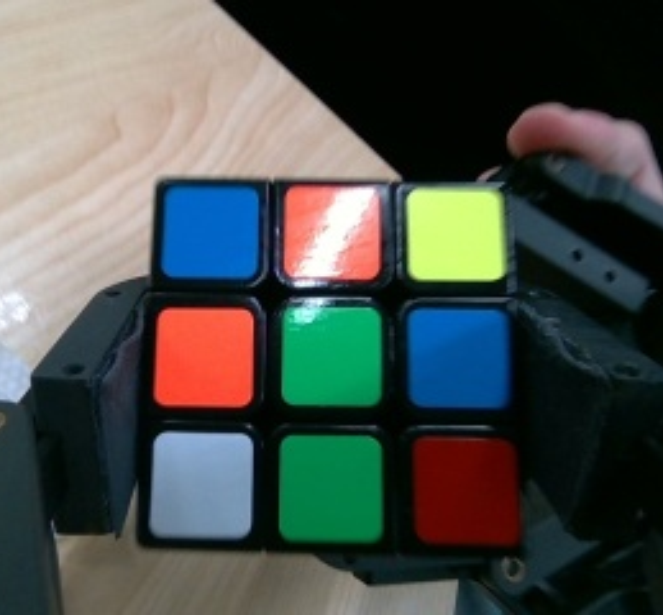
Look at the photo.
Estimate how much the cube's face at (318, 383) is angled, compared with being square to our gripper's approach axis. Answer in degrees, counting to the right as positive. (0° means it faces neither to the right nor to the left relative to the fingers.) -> -2
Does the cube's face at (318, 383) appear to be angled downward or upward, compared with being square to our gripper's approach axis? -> Upward.
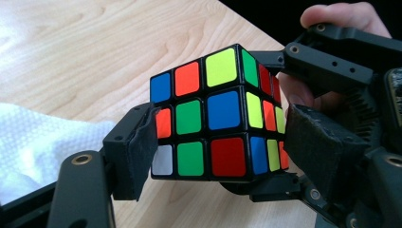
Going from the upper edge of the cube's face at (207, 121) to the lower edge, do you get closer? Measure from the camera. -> Yes.
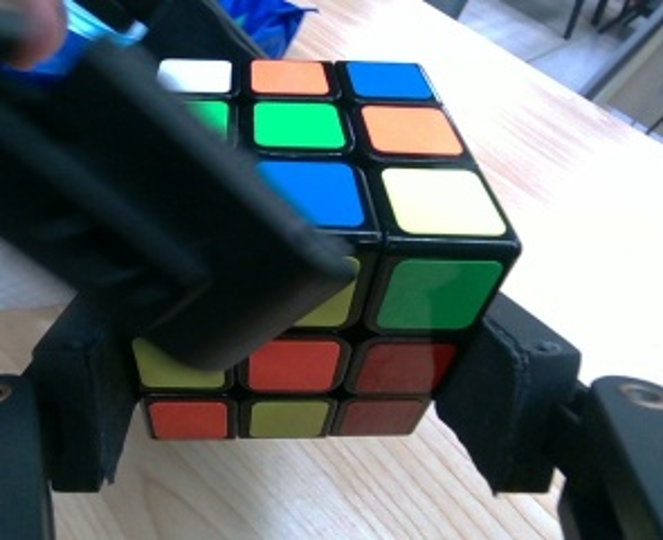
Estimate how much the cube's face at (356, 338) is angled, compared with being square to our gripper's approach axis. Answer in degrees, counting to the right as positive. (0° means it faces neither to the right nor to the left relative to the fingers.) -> 2
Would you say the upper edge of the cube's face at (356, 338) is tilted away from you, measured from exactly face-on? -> No.
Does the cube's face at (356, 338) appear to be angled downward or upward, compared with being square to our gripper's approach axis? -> Downward.
